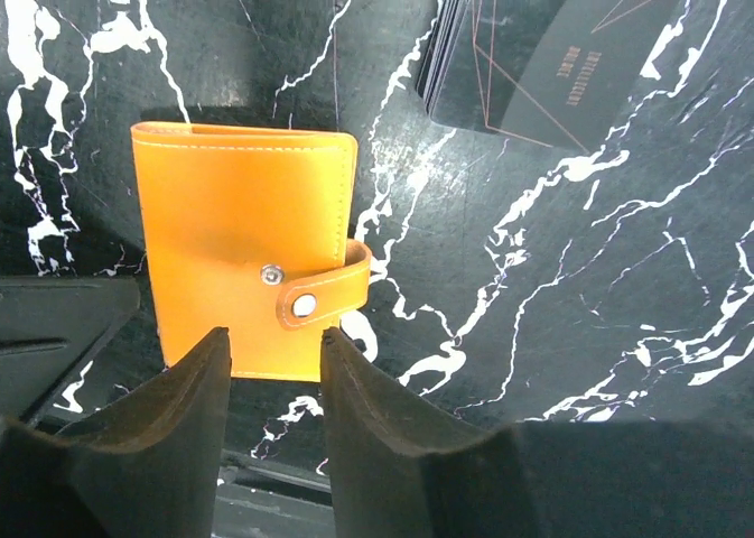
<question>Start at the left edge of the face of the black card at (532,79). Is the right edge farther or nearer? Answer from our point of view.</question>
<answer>farther</answer>
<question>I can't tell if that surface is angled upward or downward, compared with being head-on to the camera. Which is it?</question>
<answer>down</answer>
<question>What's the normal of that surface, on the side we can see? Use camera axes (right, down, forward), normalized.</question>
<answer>x=0.10, y=0.53, z=-0.84</answer>
